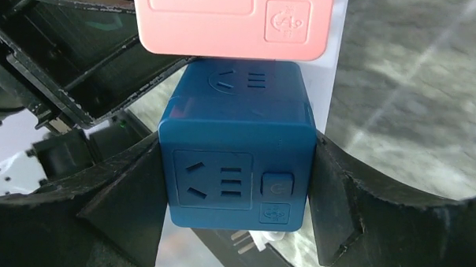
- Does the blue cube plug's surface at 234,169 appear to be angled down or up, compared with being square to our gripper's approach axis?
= Up
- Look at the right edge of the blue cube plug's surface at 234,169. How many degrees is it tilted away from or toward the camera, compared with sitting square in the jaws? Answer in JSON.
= {"direction": "toward", "degrees": 2}
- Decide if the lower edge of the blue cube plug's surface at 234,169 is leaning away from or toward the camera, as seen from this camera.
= Away
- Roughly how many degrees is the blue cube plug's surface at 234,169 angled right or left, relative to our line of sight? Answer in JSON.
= {"direction": "left", "degrees": 7}
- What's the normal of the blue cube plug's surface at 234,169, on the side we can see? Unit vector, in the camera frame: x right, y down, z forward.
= (-0.09, 0.52, -0.85)
